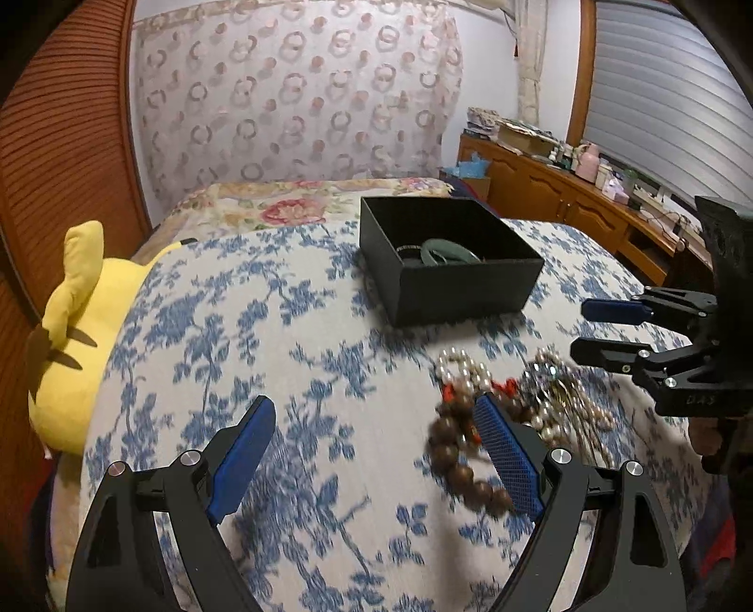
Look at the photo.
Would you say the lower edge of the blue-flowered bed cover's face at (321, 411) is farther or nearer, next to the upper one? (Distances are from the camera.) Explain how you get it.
Normal (right, down, forward): [0.06, -0.75, -0.66]
Result: Nearer.

